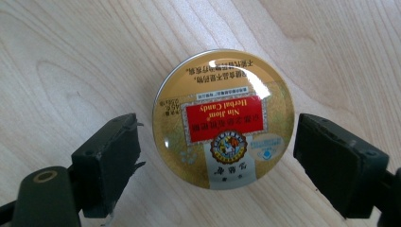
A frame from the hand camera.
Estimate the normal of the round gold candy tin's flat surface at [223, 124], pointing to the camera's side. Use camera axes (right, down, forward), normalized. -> [0.09, 0.18, -0.98]
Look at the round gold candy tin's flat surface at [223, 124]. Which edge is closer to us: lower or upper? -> the upper edge
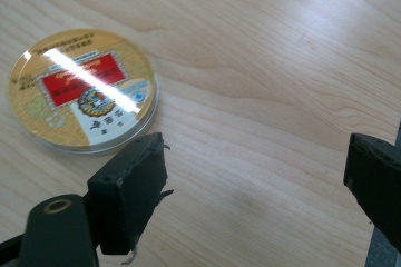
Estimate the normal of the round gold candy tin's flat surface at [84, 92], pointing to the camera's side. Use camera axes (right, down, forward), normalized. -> [0.08, -0.31, -0.95]
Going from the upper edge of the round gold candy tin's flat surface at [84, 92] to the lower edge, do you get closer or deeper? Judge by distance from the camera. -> closer
